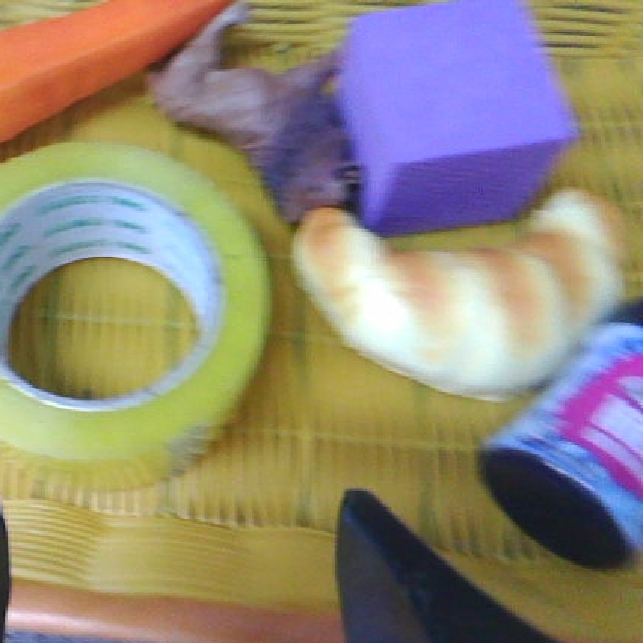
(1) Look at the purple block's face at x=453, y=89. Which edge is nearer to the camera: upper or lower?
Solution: lower
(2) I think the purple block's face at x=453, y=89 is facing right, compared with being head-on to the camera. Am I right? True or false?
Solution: true
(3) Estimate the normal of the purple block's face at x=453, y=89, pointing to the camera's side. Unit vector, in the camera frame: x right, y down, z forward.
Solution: (0.13, -0.37, -0.92)
